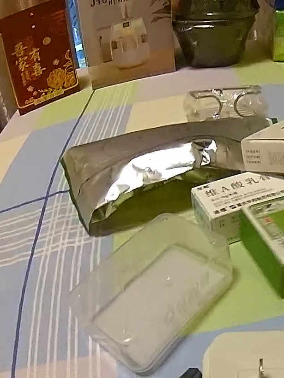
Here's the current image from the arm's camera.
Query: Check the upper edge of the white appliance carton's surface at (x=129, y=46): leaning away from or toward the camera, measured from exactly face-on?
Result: Toward
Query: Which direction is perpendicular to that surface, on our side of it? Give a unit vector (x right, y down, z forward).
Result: x=0.08, y=0.57, z=-0.82
